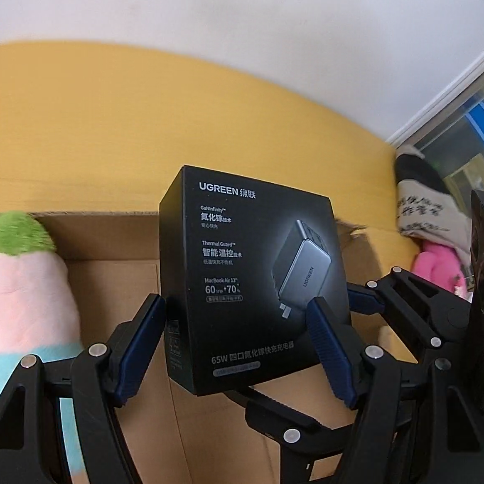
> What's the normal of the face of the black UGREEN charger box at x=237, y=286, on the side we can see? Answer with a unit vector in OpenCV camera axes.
(0.50, -0.20, -0.84)
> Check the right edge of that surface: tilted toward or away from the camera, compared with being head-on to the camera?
away
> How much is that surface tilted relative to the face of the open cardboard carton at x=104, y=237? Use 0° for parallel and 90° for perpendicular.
68 degrees
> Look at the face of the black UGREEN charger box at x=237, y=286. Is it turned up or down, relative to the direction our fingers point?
up
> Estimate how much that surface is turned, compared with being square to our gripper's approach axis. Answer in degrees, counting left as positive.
-32
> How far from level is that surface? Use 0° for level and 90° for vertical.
11 degrees
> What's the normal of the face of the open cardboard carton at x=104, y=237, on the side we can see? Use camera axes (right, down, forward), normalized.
(0.29, 0.84, -0.47)
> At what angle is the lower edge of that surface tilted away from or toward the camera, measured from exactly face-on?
56 degrees away
